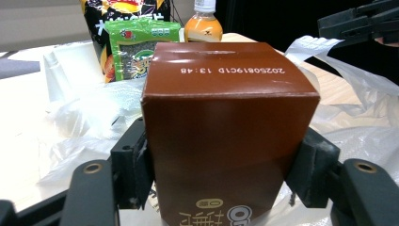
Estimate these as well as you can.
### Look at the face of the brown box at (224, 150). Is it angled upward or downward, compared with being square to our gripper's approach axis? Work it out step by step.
Normal (right, down, forward): x=0.05, y=0.56, z=-0.83
Fingers: x=0.00, y=-0.30, z=0.95
Result: Down

